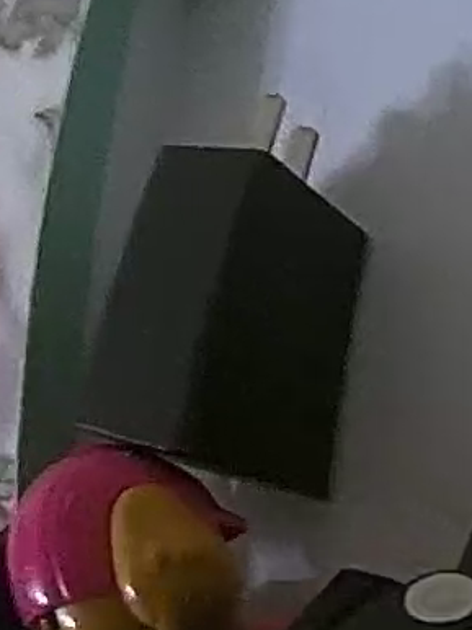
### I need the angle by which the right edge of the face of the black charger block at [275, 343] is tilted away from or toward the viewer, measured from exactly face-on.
Away from the viewer by 50°.

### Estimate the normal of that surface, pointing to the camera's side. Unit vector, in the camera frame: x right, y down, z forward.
[0.74, 0.03, -0.67]

